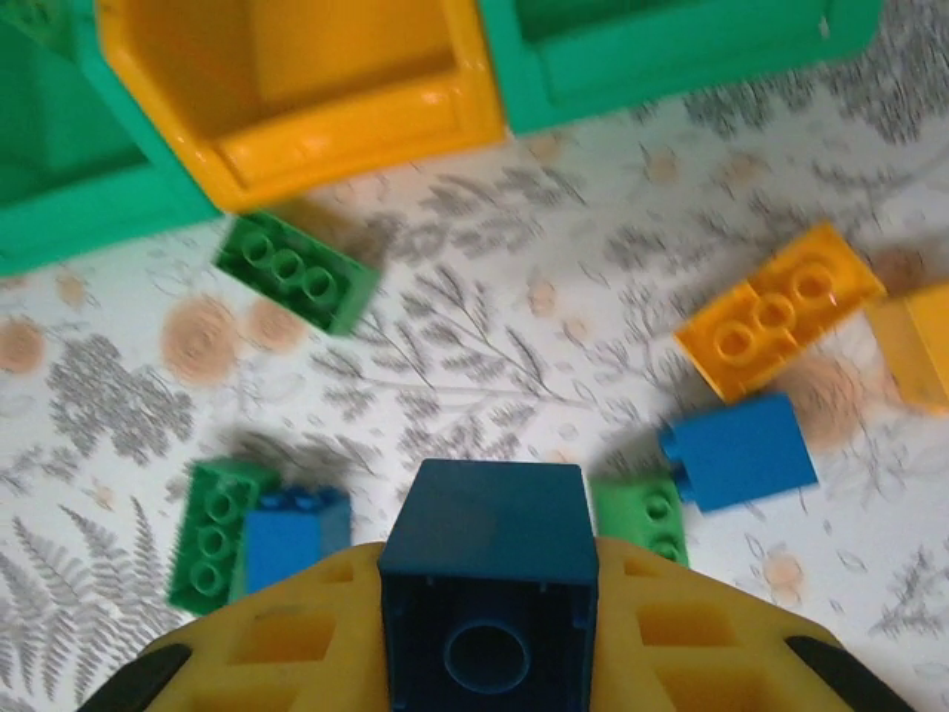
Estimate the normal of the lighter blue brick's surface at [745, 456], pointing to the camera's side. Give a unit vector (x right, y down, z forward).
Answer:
x=-0.22, y=0.01, z=-0.98
